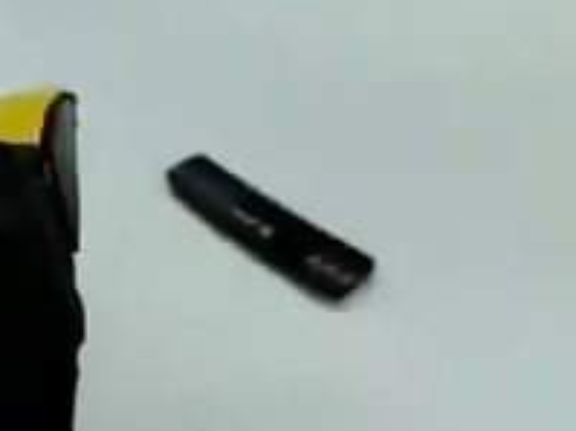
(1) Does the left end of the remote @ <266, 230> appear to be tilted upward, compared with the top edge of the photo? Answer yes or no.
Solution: yes
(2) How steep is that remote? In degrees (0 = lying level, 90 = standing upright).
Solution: 1°
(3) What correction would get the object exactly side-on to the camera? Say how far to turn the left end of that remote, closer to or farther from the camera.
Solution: turn it closer to the camera by 31°
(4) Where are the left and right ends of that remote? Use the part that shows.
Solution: <174, 165> and <362, 287>
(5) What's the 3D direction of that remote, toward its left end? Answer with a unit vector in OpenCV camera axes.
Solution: [-0.73, -0.47, 0.49]
